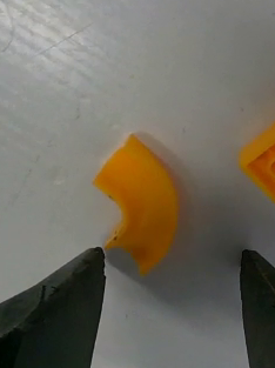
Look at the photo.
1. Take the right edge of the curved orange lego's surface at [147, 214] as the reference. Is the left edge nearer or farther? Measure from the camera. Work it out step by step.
Normal (right, down, forward): (-0.21, 0.34, -0.92)
Result: Farther.
